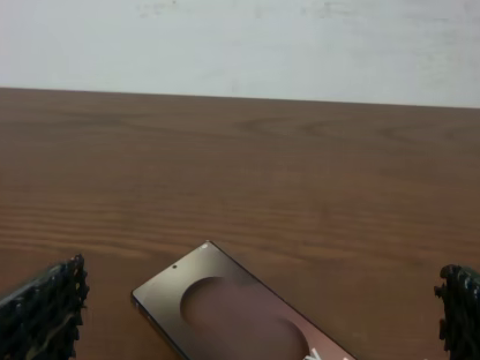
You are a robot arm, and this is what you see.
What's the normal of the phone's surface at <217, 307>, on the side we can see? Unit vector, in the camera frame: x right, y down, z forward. [-0.01, -0.79, -0.62]
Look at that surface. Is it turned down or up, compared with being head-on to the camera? Up.
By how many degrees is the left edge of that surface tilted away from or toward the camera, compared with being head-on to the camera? 4 degrees away.
